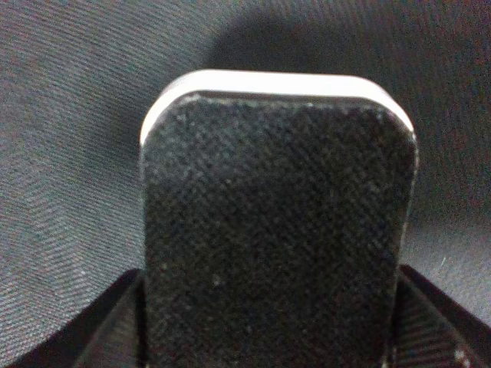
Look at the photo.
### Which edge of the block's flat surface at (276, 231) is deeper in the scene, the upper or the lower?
lower

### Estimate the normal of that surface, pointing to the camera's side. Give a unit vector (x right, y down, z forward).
[-0.01, 0.26, -0.96]

